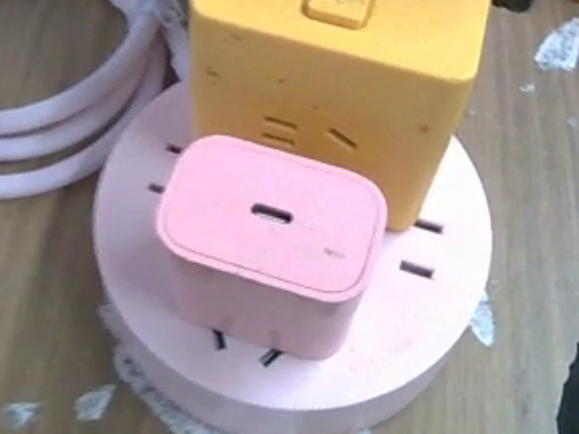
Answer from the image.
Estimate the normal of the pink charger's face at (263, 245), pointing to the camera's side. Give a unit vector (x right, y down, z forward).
x=0.04, y=-0.39, z=-0.92
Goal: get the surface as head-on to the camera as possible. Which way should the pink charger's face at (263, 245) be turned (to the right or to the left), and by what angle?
turn it 1 degree left
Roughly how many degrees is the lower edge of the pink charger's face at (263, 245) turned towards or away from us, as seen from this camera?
21 degrees towards
